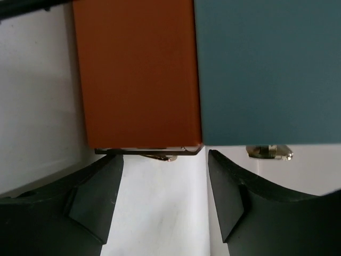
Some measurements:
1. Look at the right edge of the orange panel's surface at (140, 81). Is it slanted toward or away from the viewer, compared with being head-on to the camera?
Toward
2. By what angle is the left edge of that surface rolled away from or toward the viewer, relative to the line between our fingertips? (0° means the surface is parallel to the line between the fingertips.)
Away by 18 degrees
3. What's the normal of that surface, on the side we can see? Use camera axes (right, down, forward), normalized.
x=-0.32, y=0.11, z=-0.94
